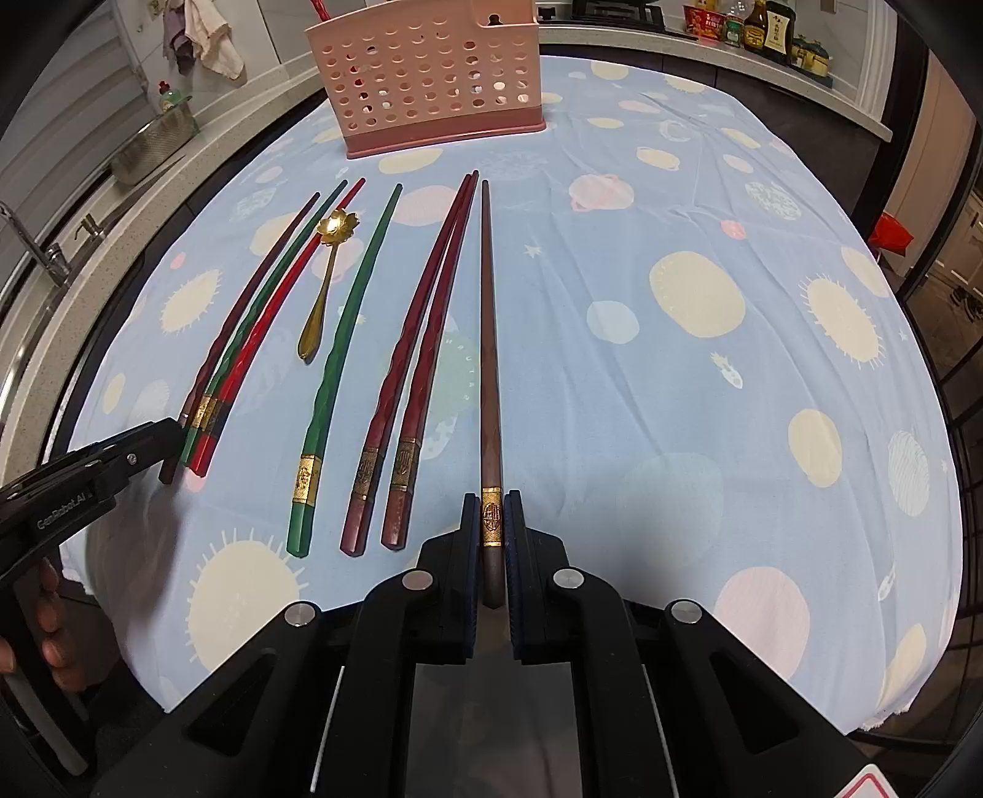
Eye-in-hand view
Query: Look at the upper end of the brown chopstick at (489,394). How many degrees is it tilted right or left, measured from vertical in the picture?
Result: Left by 1 degree.
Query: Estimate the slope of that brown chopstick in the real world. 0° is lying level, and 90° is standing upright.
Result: 2 degrees.
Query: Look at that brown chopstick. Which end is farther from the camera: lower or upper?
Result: Upper.
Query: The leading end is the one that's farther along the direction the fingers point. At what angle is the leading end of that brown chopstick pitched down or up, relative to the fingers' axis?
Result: Up by 46 degrees.
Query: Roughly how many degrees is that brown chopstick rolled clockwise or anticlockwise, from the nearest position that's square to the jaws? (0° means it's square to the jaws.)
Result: Anticlockwise by 2 degrees.
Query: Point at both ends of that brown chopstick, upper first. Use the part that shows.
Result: (485,180) and (495,609)
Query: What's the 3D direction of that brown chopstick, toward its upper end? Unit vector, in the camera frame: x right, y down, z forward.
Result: x=-0.02, y=-0.86, z=0.51
